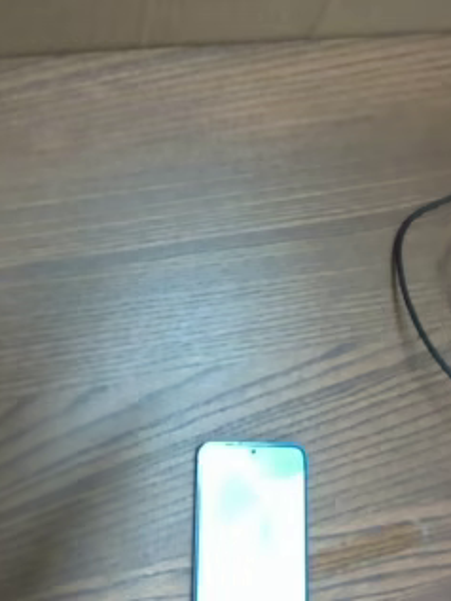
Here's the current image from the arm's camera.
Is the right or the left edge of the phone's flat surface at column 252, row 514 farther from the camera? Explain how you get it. Normal (right, down, forward): [0.18, -0.18, -0.97]
Result: right
